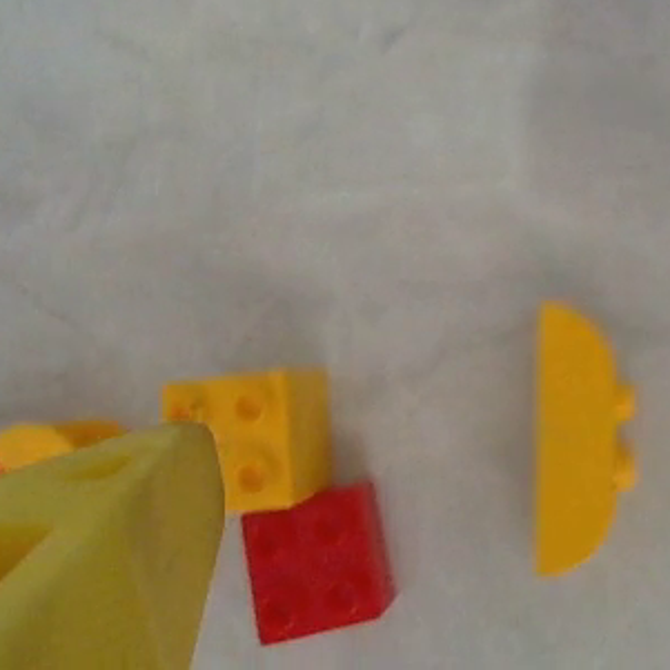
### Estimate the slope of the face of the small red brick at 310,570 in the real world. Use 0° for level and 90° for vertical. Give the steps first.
Normal (right, down, forward): [-0.19, -0.02, -0.98]
Up: [-0.26, -0.04, -0.97]
Result: 4 deg.

